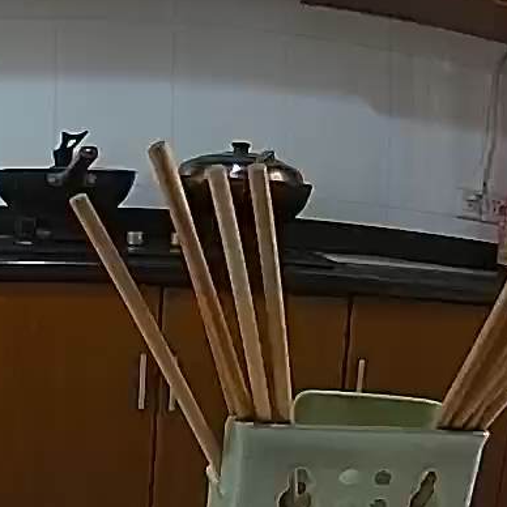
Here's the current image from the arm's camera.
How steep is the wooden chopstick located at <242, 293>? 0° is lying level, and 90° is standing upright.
61 degrees

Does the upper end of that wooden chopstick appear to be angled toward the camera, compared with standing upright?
yes

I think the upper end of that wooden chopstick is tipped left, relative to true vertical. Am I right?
yes

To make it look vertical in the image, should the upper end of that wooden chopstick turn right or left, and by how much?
turn it right by 11 degrees

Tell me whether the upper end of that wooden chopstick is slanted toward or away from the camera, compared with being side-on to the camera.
toward

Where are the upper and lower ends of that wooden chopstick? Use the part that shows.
<215, 166> and <264, 422>

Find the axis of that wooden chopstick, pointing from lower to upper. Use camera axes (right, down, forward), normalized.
(-0.15, -0.87, -0.47)

